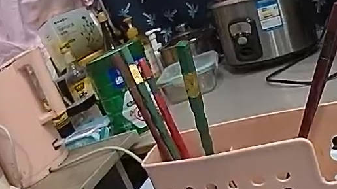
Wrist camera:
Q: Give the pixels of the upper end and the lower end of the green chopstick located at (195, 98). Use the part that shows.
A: (181, 40) and (210, 155)
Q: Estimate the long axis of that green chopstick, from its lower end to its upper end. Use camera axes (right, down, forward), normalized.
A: (-0.26, -0.77, -0.58)
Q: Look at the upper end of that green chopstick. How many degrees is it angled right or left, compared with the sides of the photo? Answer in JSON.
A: {"direction": "left", "degrees": 14}
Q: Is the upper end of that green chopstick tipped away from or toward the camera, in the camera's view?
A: toward
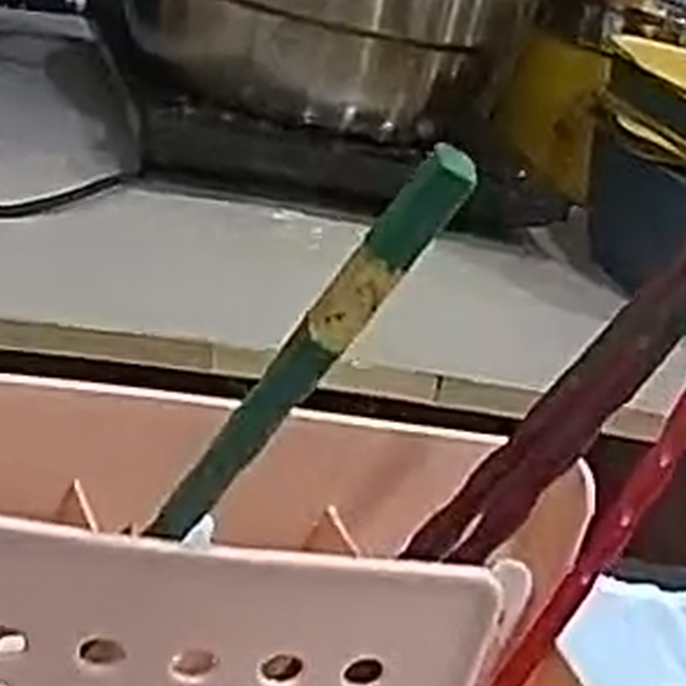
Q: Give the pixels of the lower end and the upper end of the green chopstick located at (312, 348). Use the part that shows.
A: (156, 542) and (464, 154)
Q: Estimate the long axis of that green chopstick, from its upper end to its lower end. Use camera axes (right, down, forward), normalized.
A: (-0.53, 0.65, 0.55)
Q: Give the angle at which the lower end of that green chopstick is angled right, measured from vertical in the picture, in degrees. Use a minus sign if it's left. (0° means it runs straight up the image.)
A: -38
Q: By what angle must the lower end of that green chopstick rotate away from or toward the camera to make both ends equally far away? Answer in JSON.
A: {"turn": "toward", "degrees": 35}
